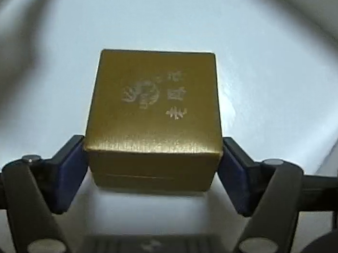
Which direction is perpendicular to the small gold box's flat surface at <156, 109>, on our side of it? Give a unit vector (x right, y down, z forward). (0.04, -0.45, -0.89)
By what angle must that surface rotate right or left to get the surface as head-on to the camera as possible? 0 deg
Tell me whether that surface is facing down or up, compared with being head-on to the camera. up
